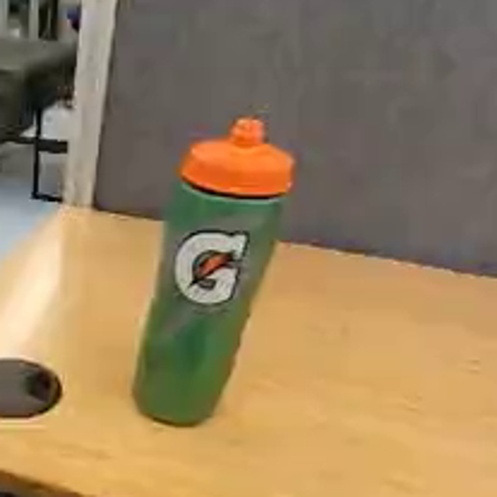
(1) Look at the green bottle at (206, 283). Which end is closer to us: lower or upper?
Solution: The upper end.
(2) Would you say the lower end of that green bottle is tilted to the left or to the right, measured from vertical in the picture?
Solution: To the left.
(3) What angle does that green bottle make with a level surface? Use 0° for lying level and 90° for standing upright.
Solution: 88 deg.
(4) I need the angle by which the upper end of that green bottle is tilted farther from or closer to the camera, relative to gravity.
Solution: 2 deg farther from the camera.
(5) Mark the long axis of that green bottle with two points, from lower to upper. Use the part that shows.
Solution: (168, 423) and (250, 118)
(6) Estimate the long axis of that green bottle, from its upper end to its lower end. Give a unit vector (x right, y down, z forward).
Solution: [-0.22, 0.92, 0.31]
